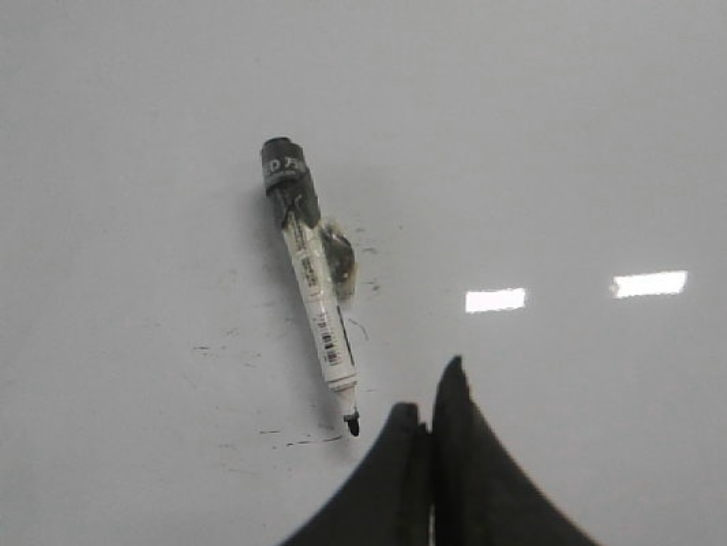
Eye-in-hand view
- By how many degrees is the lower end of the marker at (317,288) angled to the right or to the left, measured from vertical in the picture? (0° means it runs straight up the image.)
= right by 15°
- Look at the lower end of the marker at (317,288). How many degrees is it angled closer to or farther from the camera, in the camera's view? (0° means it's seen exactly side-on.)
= closer by 4°
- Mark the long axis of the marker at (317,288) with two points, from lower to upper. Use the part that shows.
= (356,434) and (276,138)
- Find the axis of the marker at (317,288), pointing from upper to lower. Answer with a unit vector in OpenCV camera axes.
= (0.26, 0.96, -0.08)
